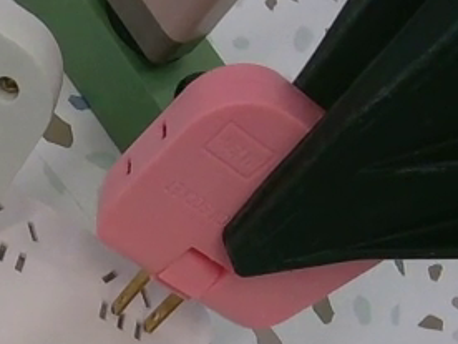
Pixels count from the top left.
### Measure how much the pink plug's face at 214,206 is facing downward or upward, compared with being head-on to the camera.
37° downward

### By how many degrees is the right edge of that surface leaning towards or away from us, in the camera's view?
3° away from us

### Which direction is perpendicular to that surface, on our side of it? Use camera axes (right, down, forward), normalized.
(0.06, 0.56, -0.83)

